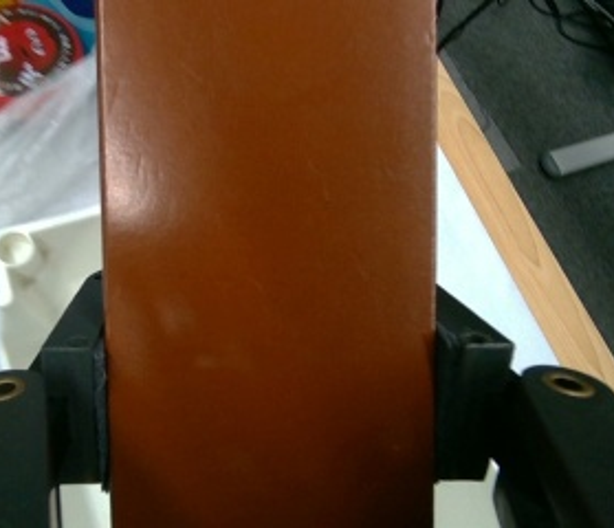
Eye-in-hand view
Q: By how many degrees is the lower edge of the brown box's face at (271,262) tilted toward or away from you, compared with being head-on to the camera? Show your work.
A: Normal (right, down, forward): [0.20, 0.07, -0.98]
Result: 4 degrees away from me.
